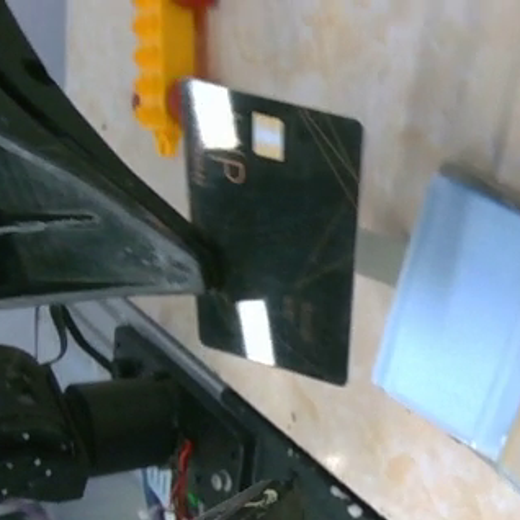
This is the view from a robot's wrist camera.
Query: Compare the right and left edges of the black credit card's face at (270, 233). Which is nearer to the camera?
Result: The right edge.
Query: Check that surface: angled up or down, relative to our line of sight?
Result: Down.
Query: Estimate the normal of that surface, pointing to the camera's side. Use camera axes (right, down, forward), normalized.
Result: x=-0.52, y=0.35, z=-0.78
